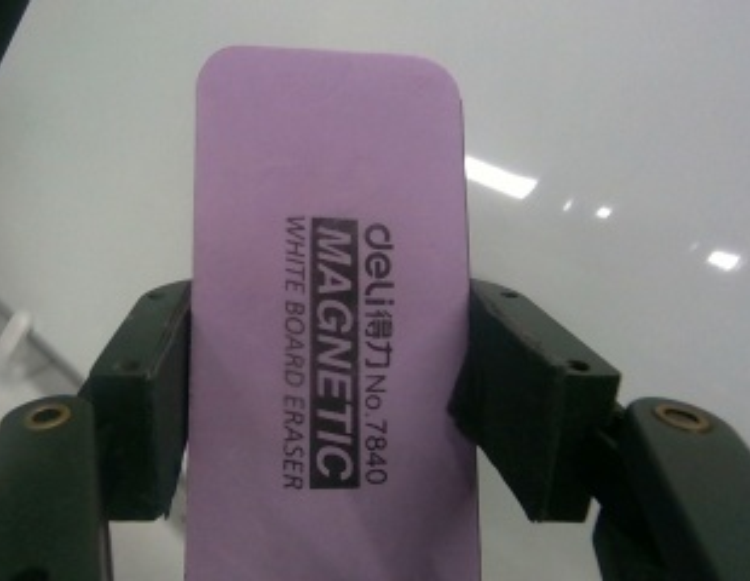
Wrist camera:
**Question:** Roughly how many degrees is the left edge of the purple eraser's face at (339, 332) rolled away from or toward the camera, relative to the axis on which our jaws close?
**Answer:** 3 deg toward

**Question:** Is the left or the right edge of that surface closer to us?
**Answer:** Left

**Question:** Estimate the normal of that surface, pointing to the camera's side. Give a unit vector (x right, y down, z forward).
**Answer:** [0.24, -0.10, -0.97]

